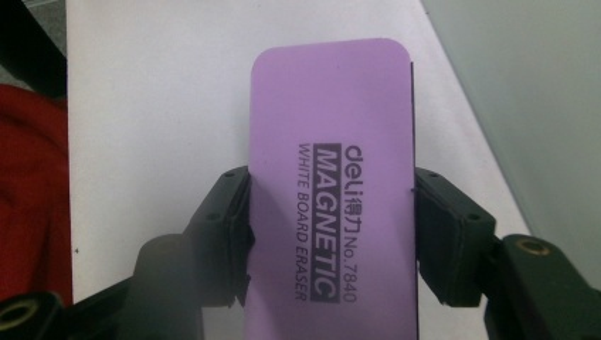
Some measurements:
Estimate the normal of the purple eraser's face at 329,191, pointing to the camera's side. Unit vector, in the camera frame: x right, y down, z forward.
(-0.17, -0.16, -0.97)
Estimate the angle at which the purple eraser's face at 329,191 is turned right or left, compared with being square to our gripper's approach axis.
12 degrees left
